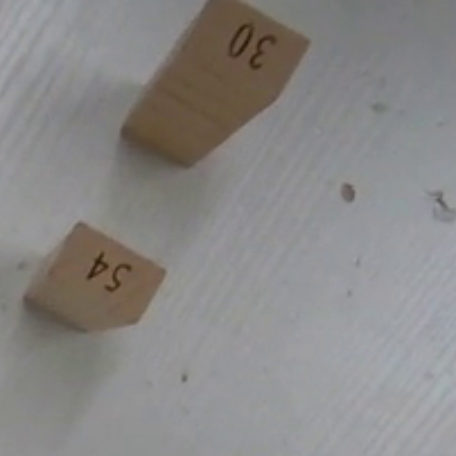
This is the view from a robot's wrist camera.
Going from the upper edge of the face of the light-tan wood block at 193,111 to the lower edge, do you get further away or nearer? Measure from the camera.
Further away.

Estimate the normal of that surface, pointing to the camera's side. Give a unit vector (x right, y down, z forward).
x=-0.48, y=0.84, z=-0.24

